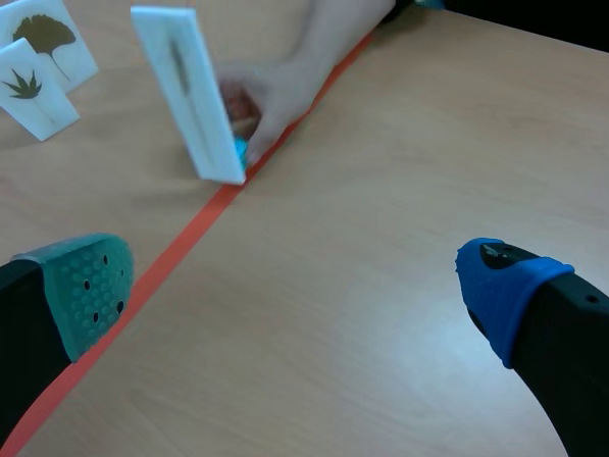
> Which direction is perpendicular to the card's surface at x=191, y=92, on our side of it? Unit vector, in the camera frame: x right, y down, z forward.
[-0.27, 0.73, -0.63]
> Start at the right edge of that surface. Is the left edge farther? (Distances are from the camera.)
Yes
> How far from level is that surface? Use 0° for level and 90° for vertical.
82 degrees
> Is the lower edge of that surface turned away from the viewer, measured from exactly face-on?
Yes
